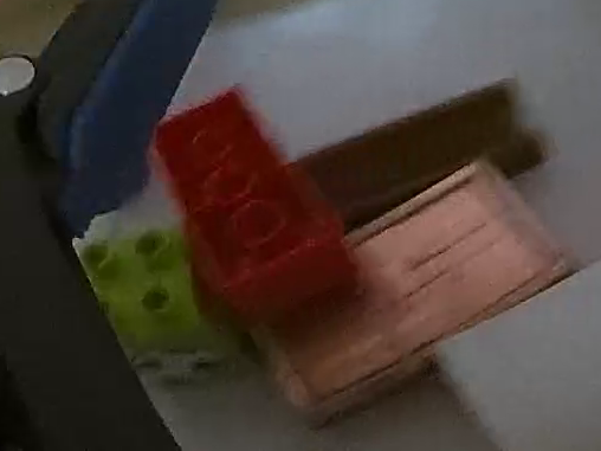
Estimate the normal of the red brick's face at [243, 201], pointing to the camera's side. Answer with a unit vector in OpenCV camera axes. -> (-0.40, -0.46, -0.80)
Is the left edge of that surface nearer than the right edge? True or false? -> False
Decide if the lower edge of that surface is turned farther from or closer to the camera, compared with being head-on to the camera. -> Closer
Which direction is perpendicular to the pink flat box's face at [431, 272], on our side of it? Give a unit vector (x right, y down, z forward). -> (-0.38, -0.42, -0.83)
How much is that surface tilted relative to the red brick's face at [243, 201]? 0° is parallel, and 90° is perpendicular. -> 3°
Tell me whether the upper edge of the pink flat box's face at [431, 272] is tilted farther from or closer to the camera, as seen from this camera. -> Farther
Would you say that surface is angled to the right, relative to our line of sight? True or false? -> False
